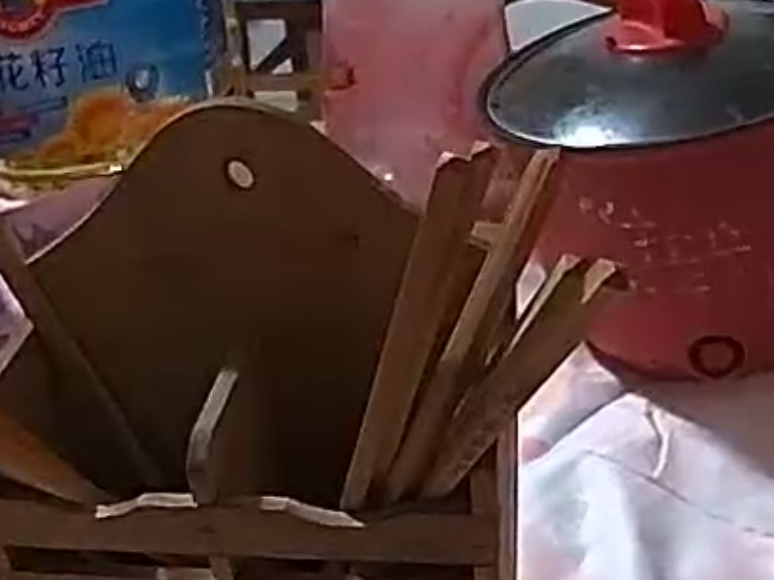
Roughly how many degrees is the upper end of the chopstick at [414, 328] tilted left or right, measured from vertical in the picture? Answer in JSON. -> {"direction": "right", "degrees": 18}
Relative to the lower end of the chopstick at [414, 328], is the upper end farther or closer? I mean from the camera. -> Closer.
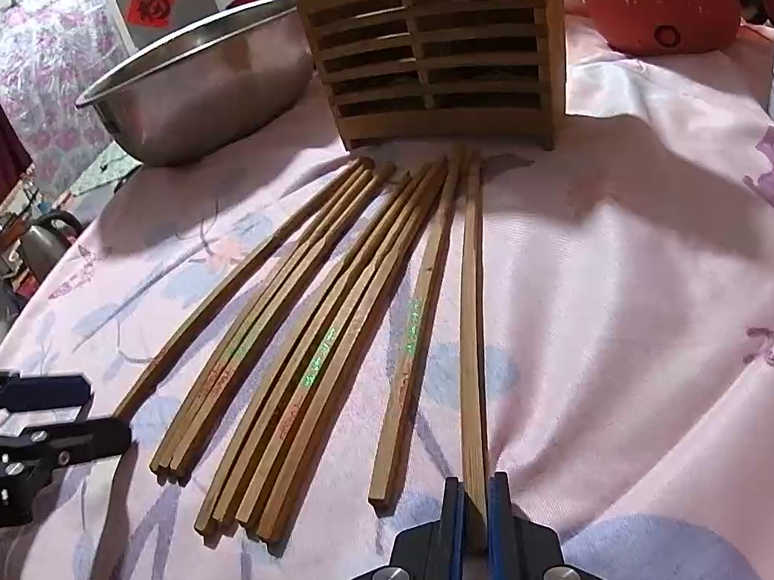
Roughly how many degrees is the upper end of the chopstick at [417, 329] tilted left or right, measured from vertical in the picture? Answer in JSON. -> {"direction": "right", "degrees": 12}
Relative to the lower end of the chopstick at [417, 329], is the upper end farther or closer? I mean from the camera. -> Farther.
